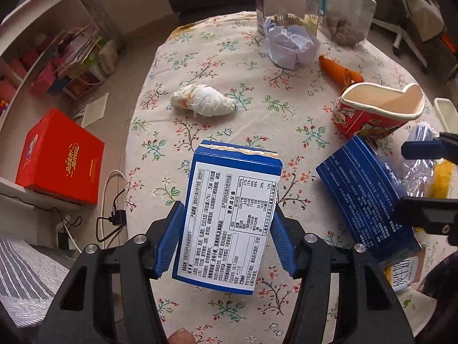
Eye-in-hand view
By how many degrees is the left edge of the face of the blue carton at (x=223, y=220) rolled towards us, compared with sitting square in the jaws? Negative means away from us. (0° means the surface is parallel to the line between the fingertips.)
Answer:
-5
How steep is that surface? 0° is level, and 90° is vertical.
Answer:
13°
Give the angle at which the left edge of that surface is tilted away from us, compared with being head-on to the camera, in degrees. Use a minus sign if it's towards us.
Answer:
5
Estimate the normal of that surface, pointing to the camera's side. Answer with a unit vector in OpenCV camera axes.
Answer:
[-0.06, -0.09, -0.99]
